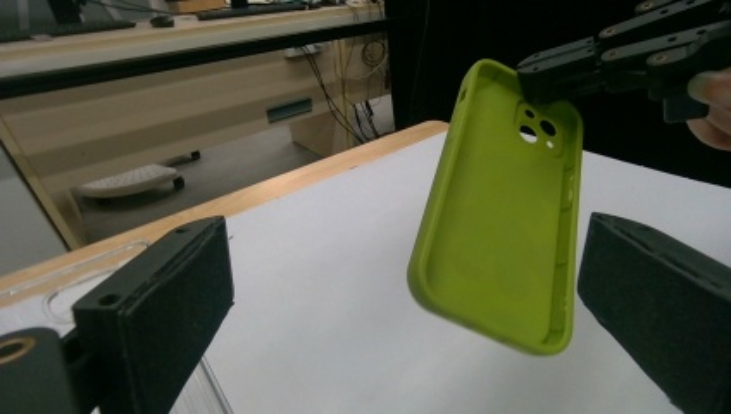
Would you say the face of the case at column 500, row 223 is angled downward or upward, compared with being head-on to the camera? Up
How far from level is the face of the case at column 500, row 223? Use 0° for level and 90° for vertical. 41 degrees
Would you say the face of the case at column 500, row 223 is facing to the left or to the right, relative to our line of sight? Right
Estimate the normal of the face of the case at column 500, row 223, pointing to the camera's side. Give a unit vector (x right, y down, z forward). (0.34, -0.37, -0.87)
